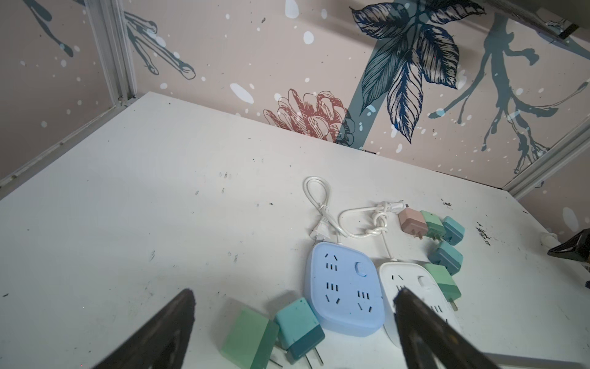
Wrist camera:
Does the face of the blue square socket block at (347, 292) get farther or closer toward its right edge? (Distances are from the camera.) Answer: Farther.
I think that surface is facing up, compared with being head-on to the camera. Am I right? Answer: Yes.
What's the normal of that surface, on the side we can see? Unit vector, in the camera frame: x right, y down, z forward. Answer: (0.28, -0.71, -0.65)
